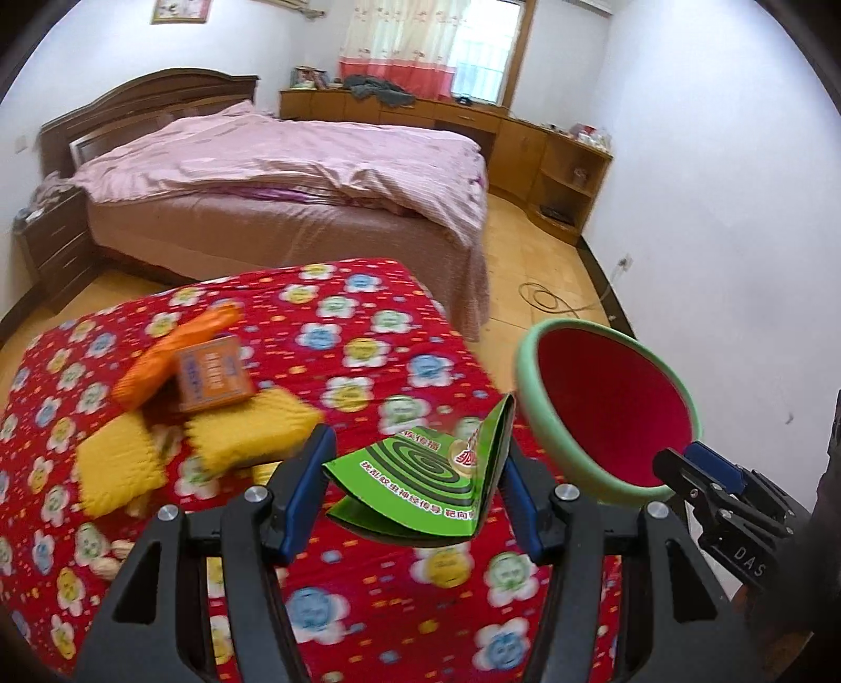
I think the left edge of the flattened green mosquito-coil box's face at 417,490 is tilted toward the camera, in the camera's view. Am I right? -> yes
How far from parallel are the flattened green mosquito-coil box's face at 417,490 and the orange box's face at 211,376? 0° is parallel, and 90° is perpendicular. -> 44°
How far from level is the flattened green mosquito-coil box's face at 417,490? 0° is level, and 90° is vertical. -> 21°
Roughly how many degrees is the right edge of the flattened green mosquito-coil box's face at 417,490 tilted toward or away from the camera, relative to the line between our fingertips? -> away by 16°
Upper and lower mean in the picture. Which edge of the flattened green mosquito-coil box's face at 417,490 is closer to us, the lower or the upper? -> lower
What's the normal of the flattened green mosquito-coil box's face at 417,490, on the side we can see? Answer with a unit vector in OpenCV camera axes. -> [0.30, -0.89, -0.36]
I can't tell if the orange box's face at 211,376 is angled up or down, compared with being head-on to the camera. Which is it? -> up
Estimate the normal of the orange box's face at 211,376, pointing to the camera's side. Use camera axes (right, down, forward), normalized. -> [0.47, -0.33, -0.82]
